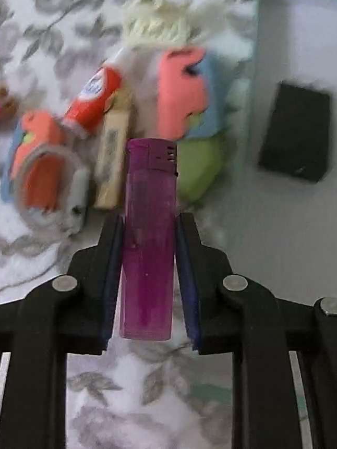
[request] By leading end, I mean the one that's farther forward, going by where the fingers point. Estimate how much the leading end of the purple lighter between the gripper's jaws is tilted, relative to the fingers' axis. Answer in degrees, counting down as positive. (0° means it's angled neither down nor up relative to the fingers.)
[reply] -58
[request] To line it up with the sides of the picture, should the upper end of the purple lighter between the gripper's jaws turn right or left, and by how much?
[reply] Turn it left by 1°.
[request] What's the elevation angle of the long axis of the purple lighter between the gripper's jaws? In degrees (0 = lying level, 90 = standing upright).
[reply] 8°.
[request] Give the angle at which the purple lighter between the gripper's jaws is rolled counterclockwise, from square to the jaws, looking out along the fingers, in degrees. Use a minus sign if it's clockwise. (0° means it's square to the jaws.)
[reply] -1
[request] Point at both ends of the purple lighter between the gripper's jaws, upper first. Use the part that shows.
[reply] [150, 138] and [147, 340]
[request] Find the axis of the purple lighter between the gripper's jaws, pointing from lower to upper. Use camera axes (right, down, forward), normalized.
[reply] x=0.00, y=-1.00, z=0.03
